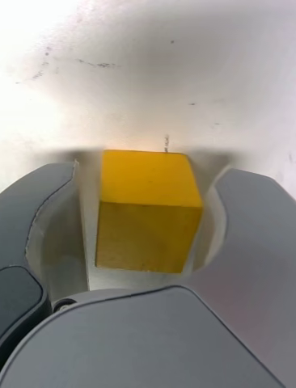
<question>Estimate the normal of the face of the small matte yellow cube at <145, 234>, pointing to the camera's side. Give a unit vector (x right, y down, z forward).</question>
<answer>x=0.04, y=0.53, z=-0.85</answer>
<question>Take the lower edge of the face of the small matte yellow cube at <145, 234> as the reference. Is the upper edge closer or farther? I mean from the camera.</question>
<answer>Closer</answer>
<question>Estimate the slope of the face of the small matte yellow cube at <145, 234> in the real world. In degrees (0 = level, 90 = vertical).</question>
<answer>7°</answer>
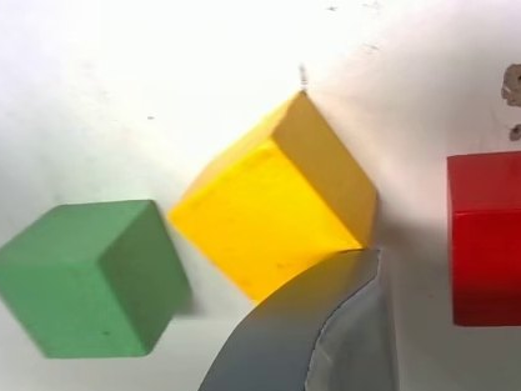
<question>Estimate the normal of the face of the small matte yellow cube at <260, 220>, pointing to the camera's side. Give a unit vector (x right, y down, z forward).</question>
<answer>x=-0.27, y=0.43, z=-0.86</answer>
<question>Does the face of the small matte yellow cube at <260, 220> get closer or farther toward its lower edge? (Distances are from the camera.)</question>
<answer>Farther</answer>
